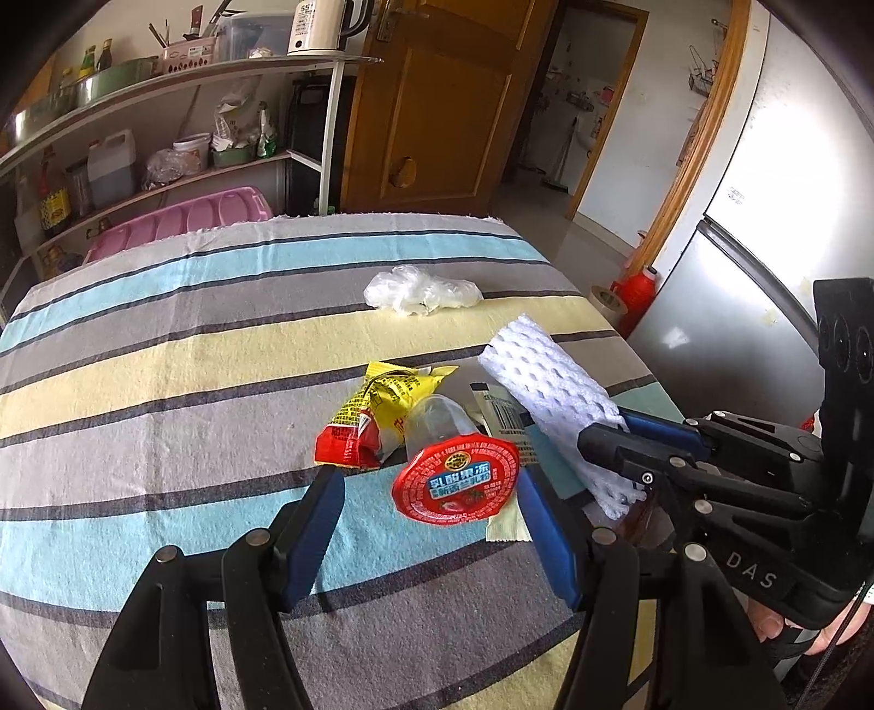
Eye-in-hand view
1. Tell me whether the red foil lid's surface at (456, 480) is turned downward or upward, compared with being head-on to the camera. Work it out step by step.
Normal (right, down, forward): [0.18, 0.31, -0.93]
Result: Downward.
